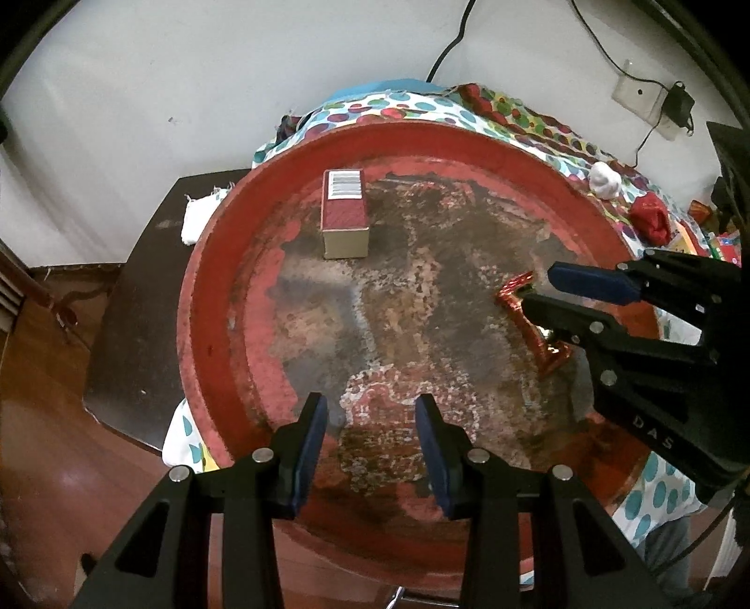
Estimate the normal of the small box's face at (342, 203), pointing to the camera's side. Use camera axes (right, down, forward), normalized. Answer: (0.08, -0.45, -0.89)
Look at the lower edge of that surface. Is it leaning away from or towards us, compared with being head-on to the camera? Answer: towards
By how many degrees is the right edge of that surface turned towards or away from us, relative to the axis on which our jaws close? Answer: 3 degrees away
